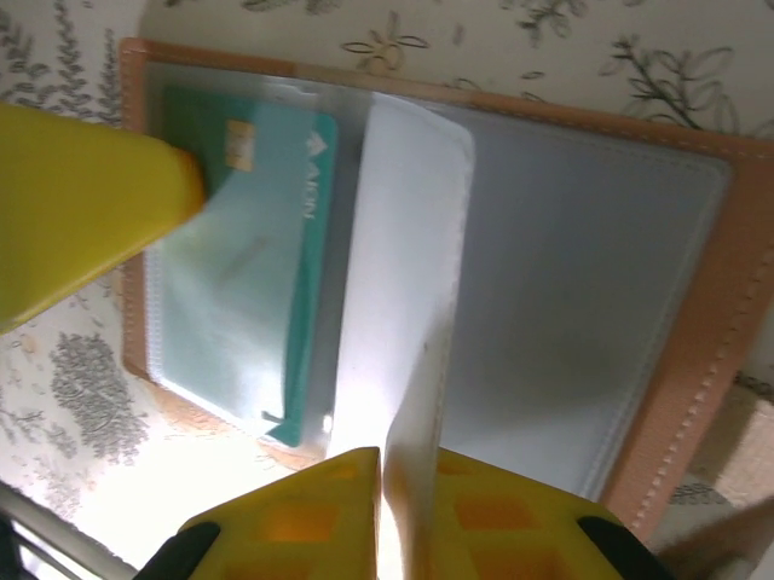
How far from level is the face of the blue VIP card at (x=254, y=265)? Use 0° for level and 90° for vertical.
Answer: 2°
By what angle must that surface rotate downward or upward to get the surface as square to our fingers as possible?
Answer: Turn it 7° down
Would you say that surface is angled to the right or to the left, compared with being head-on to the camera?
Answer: Left
